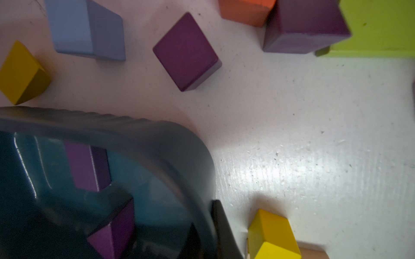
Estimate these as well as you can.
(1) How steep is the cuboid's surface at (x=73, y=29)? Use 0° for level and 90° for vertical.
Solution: 2°
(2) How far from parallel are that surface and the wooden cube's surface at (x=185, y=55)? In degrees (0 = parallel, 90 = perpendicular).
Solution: 2°
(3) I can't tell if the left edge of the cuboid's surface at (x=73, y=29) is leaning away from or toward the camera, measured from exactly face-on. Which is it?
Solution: Away from the camera
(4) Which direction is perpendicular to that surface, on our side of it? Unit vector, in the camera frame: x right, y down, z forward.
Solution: (-0.14, 0.33, -0.93)
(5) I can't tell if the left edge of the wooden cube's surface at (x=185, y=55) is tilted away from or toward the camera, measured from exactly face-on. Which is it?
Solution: Away from the camera
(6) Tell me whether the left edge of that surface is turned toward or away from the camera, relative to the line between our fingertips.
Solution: Away from the camera
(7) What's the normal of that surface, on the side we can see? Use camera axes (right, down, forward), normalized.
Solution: (-0.16, 0.30, -0.94)
